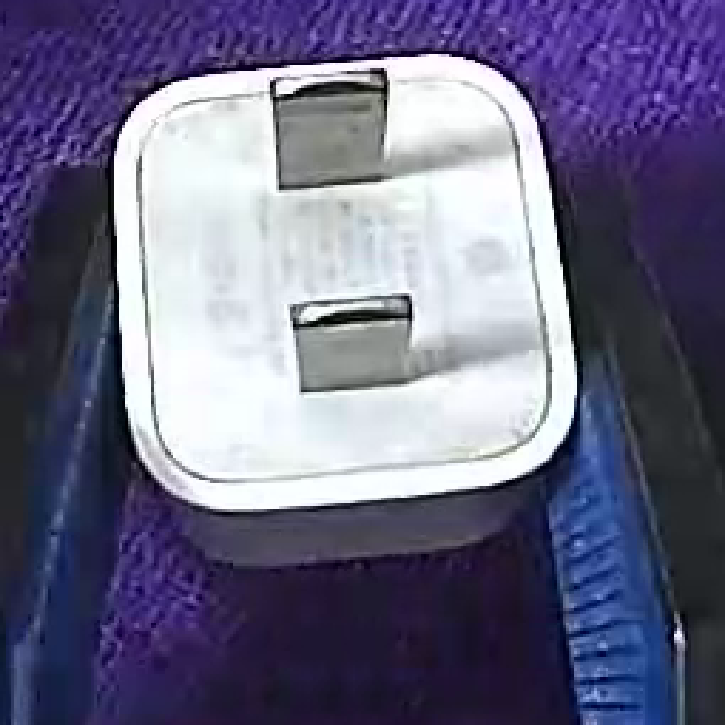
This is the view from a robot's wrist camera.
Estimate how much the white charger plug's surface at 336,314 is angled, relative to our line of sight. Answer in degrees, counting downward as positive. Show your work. Normal (right, down, forward): x=-0.01, y=-0.24, z=-0.97
Result: -15
